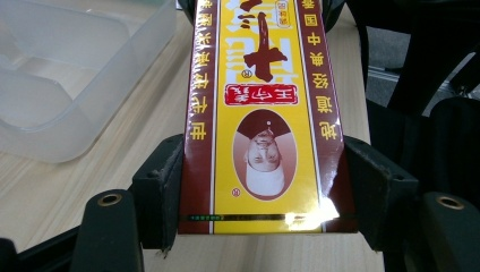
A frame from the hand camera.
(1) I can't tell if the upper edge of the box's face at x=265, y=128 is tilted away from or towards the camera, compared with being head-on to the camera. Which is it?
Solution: away from the camera
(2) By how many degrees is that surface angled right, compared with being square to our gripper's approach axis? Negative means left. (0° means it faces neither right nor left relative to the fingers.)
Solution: 0
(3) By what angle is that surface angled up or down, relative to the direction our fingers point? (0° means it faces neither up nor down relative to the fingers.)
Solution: 39° up
